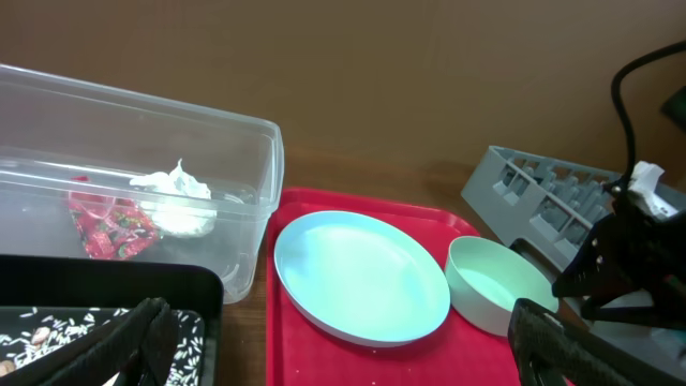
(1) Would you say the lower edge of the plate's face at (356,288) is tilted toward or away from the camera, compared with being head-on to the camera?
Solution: toward the camera
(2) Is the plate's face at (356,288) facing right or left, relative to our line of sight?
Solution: right
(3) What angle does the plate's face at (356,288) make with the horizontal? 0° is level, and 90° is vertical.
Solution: 1°
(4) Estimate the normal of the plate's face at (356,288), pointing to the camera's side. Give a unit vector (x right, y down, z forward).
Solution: [0.27, -0.83, -0.48]
